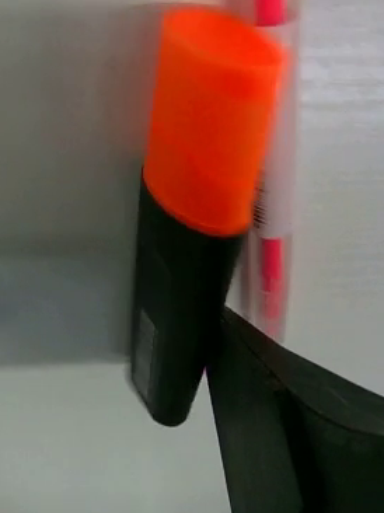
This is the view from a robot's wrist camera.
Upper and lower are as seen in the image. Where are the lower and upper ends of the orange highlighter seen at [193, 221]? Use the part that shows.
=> [152, 422] and [234, 10]
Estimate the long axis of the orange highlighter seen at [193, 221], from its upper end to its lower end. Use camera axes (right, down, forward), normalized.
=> (-0.16, 0.76, 0.63)
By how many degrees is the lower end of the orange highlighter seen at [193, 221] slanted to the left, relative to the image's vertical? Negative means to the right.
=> 11
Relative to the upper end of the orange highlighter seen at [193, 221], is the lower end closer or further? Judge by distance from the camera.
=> Further.
